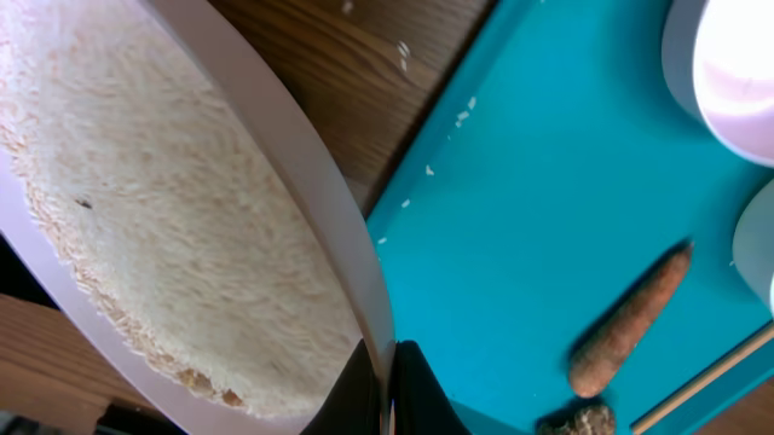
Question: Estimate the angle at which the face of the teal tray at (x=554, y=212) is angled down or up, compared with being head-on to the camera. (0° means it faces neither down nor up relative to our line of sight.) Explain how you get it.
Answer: Normal (right, down, forward): [-0.05, 0.42, -0.91]
Result: Down by 26°.

